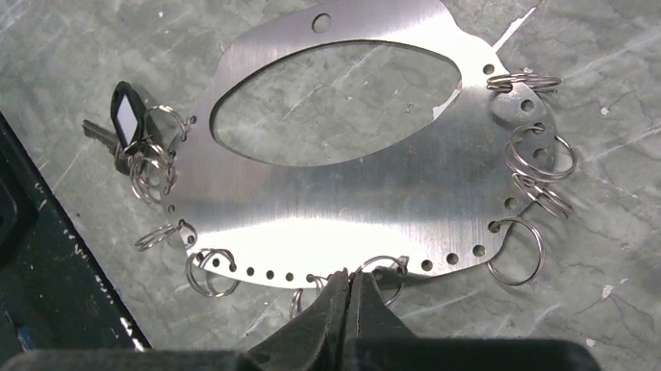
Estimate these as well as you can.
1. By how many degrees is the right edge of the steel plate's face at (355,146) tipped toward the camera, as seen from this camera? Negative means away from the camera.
24
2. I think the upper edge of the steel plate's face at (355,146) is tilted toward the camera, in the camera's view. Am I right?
no
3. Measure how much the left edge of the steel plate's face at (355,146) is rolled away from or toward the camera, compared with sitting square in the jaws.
20 degrees away from the camera
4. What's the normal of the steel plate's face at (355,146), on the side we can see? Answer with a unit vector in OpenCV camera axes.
x=-0.44, y=-0.17, z=-0.88
